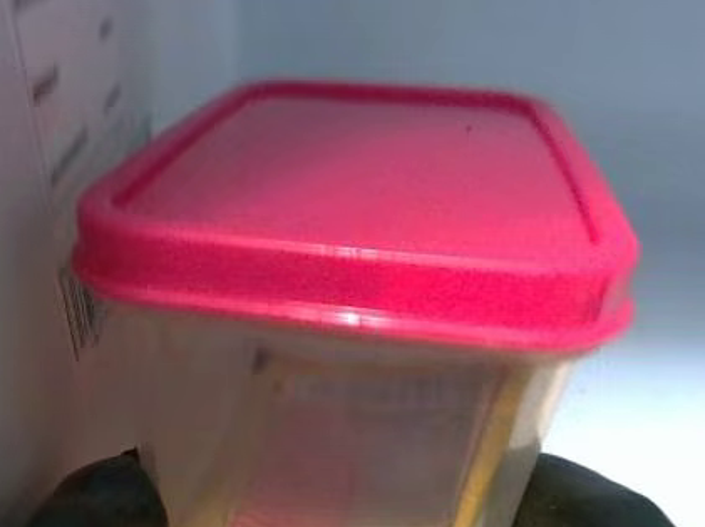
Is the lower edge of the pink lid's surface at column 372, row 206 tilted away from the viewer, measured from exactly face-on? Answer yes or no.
no

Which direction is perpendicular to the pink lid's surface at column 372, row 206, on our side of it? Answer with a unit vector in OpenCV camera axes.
[0.09, -0.92, -0.39]

